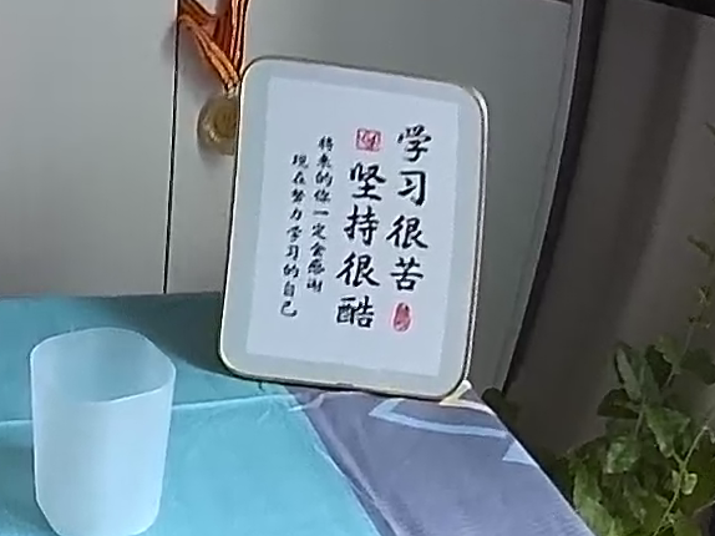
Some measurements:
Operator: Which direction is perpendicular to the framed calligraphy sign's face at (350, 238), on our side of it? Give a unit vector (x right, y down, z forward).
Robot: x=0.18, y=-0.04, z=-0.98
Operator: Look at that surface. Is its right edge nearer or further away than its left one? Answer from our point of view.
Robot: Further away
